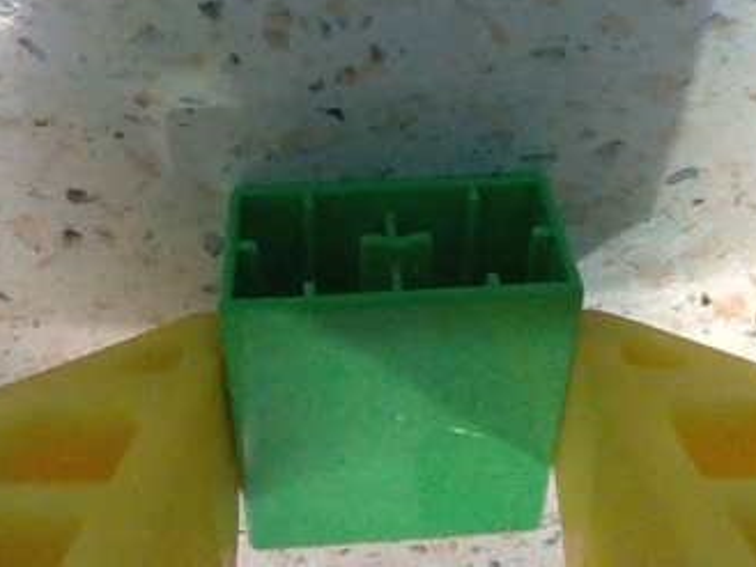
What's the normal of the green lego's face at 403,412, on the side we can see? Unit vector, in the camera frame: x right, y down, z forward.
[0.04, 0.69, -0.73]
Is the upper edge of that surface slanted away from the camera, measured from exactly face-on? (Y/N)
N
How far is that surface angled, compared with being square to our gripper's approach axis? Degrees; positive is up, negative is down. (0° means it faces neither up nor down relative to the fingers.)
-1
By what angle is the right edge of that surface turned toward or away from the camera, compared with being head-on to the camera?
5° away from the camera
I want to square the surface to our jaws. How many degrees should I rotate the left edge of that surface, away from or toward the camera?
turn it 3° away from the camera
